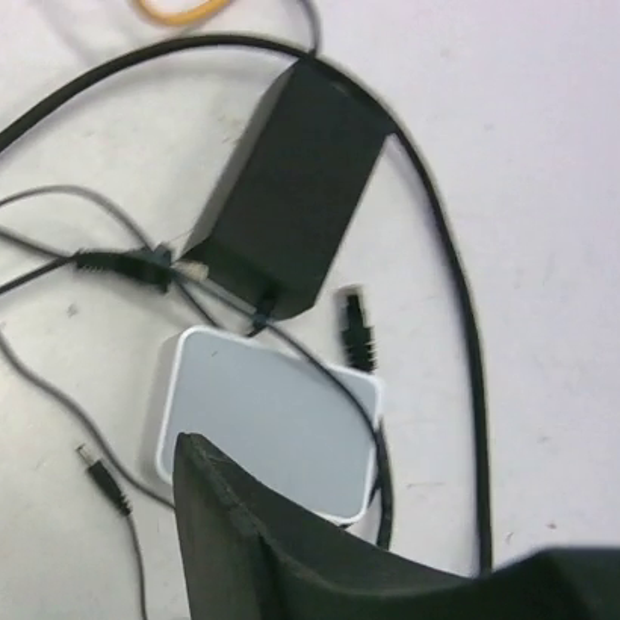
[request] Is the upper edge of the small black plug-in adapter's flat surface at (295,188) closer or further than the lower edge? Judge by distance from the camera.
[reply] Further.
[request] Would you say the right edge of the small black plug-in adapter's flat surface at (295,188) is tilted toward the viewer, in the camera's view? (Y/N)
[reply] N
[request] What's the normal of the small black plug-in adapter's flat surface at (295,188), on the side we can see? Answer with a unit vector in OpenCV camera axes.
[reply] [0.53, -0.21, -0.82]
